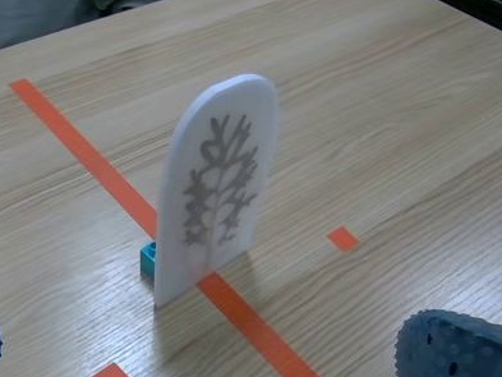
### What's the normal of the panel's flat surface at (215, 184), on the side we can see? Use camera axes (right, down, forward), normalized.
x=0.71, y=0.53, z=-0.46

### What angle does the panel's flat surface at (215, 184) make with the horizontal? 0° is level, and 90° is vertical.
87°

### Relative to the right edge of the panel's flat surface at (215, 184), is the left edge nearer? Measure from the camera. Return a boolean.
true

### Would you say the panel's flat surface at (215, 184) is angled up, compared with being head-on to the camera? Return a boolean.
false

